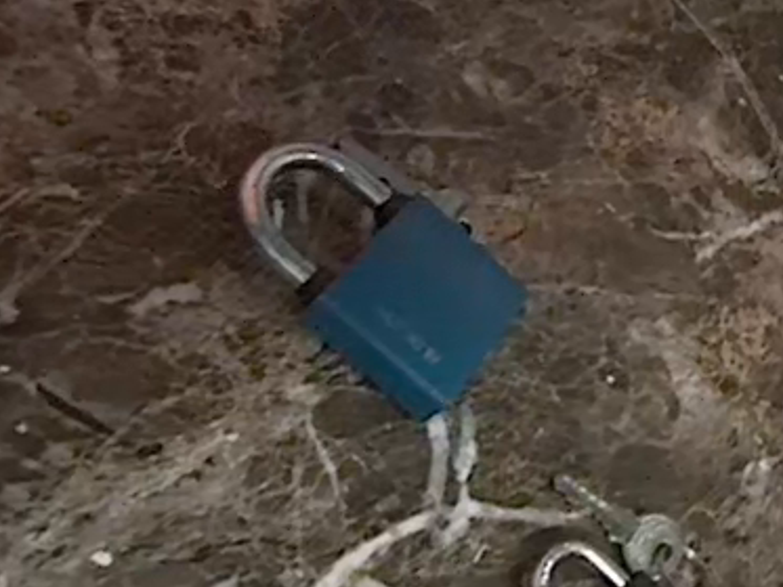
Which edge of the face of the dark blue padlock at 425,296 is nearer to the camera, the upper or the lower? Lower.
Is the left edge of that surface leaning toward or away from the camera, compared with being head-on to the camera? Toward.
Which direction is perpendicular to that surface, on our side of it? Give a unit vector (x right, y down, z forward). x=0.44, y=-0.41, z=-0.80
